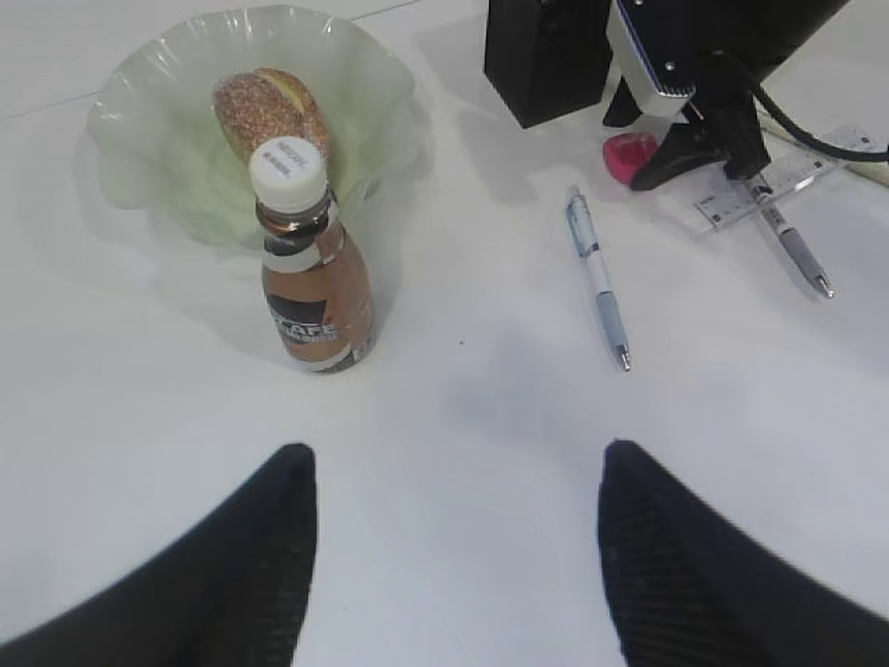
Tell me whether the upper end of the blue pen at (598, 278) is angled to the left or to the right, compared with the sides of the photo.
to the left

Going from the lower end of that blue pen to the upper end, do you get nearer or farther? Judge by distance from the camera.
farther

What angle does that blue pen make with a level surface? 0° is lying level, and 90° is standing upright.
1 degree

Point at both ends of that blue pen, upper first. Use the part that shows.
(569, 187) and (627, 370)

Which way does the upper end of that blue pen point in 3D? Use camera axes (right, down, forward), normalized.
(-0.15, -0.87, 0.47)

